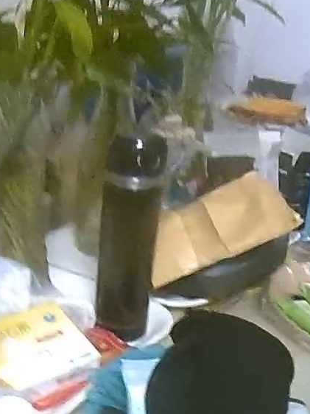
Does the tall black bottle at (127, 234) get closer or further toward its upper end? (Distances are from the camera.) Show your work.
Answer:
Ends: upper (139, 129); lower (118, 340)
Axis, lower to upper (right, down, forward): x=0.10, y=-0.95, z=-0.31
Result: Closer.
